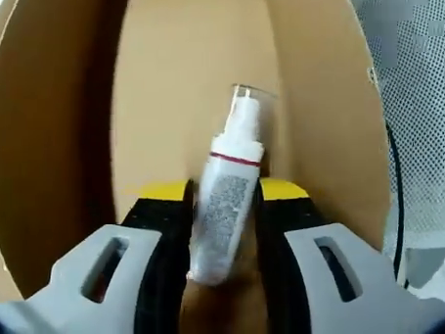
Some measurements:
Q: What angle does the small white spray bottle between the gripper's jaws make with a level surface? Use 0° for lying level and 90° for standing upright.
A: 8 deg
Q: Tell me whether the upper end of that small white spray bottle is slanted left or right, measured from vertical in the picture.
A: right
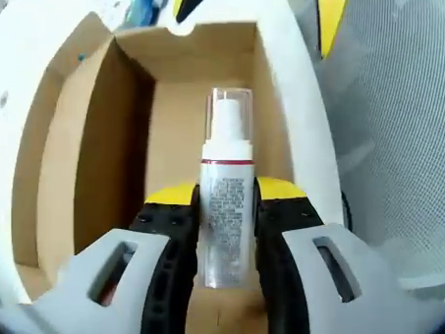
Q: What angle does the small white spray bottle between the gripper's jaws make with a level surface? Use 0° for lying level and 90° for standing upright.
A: 4 deg
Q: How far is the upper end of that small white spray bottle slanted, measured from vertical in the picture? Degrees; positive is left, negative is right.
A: -2
